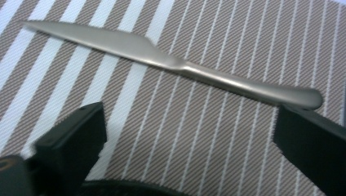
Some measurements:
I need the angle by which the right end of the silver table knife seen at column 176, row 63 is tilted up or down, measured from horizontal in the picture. down by 18 degrees
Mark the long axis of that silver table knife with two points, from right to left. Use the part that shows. column 318, row 110 and column 24, row 14
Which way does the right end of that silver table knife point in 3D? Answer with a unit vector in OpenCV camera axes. x=0.95, y=0.31, z=-0.02
